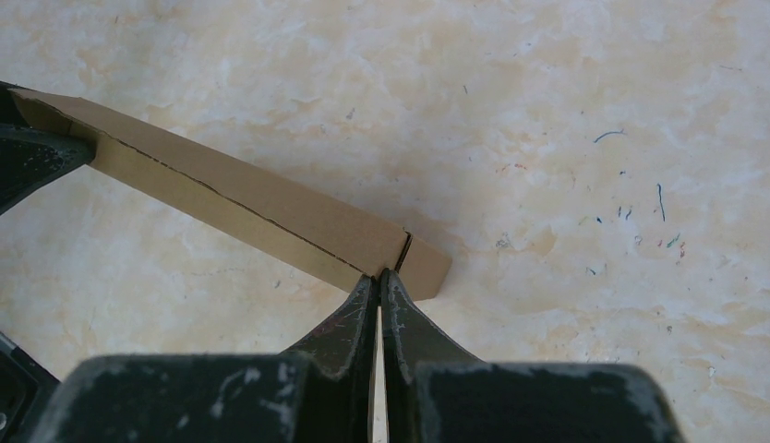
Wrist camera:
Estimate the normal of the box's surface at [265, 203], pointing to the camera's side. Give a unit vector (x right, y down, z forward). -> [0.10, -0.74, -0.67]
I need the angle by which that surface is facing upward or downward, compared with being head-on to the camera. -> up by 50 deg
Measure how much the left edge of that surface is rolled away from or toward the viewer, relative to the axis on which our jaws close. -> toward by 6 deg
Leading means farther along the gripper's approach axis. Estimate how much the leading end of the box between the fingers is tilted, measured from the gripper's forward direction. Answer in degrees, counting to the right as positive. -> -63
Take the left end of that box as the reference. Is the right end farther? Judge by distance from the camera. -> no
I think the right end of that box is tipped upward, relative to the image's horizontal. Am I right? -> no
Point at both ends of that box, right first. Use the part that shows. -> [442, 283] and [8, 96]
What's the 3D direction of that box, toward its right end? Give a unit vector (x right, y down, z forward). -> [0.89, 0.36, -0.29]
